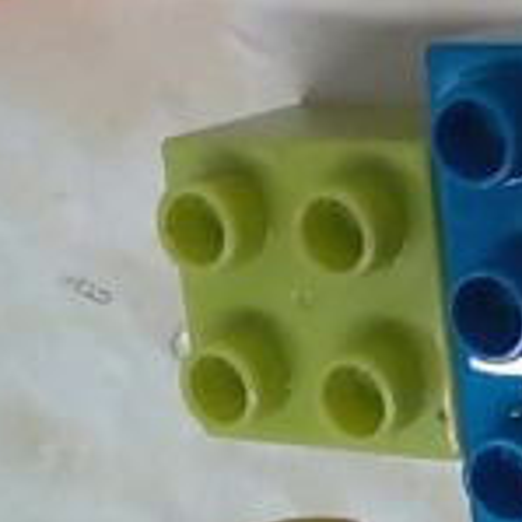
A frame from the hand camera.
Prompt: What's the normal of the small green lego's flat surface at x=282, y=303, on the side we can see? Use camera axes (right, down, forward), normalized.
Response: (-0.65, 0.25, -0.72)

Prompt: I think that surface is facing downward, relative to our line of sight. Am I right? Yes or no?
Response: Yes

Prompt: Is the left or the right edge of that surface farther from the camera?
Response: Left

